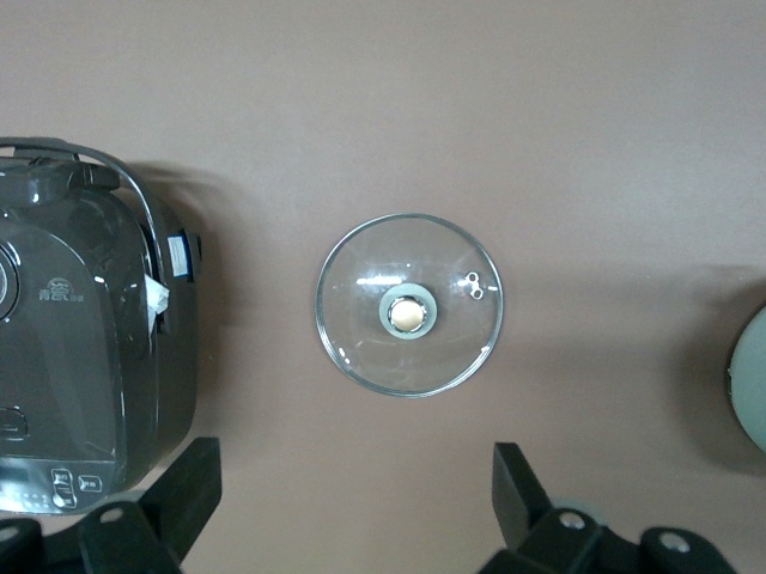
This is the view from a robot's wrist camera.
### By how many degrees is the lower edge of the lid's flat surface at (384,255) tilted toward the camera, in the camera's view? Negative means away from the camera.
-3

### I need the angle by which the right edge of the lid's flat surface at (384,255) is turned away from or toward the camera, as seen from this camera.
toward by 5 deg

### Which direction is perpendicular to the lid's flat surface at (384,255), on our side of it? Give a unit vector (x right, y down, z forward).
(-0.08, 0.13, -0.99)

